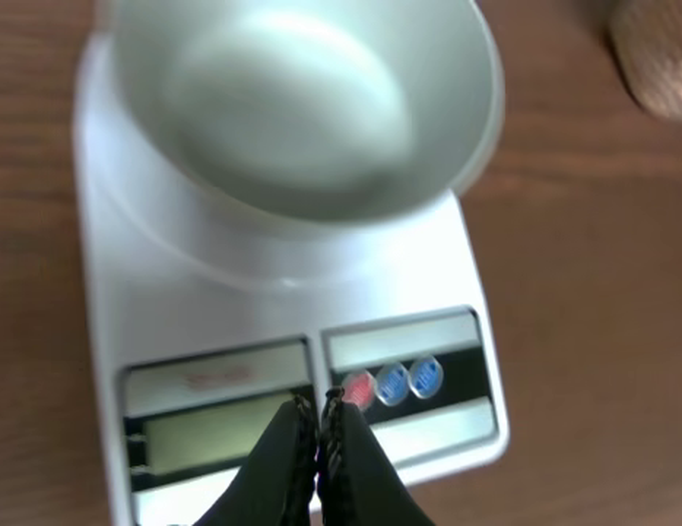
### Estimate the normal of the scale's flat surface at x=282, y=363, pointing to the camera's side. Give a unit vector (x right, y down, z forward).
[0.31, -0.16, -0.94]

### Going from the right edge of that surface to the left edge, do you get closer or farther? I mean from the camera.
Closer.

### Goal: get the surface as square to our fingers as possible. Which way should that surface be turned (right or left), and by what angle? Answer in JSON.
{"turn": "left", "degrees": 19}

